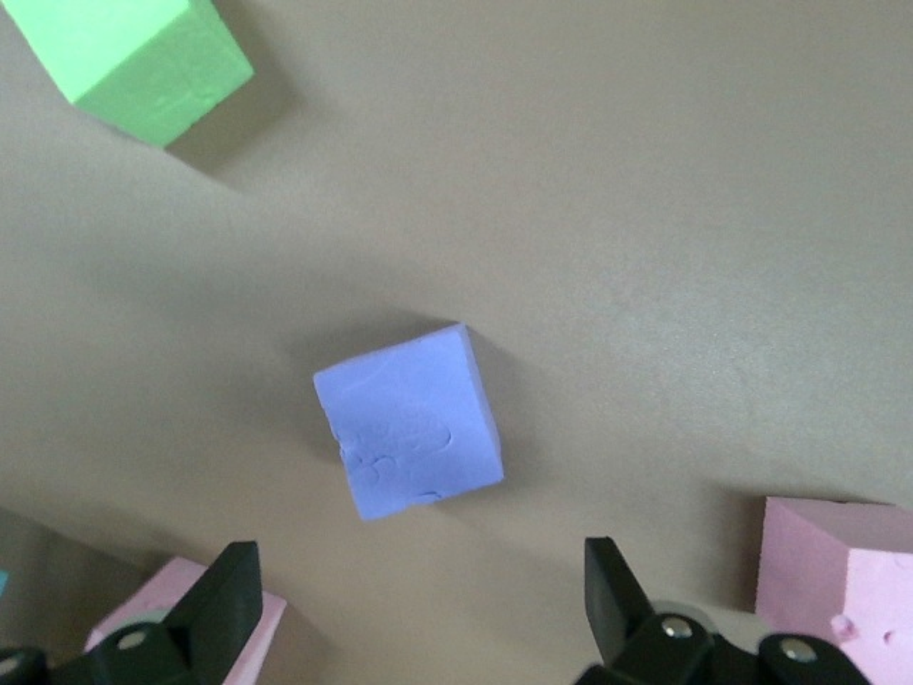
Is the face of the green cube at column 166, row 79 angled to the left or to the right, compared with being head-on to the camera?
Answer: Right.
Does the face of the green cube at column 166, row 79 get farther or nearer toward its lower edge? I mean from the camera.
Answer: Farther.
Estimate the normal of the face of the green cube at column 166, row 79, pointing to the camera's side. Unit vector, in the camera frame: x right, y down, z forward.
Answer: x=0.59, y=0.81, z=0.04
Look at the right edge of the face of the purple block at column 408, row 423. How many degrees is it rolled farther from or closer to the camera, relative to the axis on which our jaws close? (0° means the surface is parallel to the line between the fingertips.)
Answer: Closer by 4 degrees.
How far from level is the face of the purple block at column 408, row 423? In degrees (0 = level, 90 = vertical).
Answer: 1 degree.
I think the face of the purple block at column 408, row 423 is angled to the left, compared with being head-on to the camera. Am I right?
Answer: Yes.
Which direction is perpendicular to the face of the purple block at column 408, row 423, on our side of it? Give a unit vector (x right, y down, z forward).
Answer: x=-0.07, y=0.06, z=-1.00
